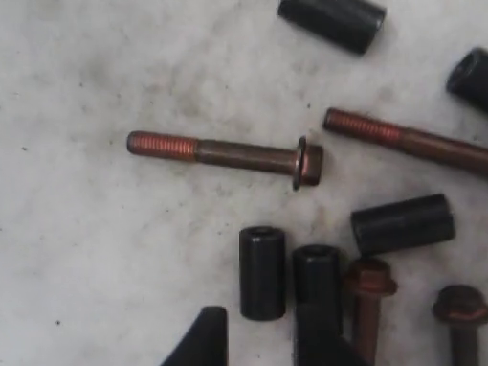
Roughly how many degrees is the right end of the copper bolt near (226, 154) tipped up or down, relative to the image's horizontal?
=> 8 degrees down
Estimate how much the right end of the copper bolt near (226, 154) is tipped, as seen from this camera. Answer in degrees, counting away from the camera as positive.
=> -12
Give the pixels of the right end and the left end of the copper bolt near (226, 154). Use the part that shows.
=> (321, 168) and (127, 140)
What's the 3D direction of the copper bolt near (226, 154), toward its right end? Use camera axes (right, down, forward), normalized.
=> (0.98, 0.14, -0.16)
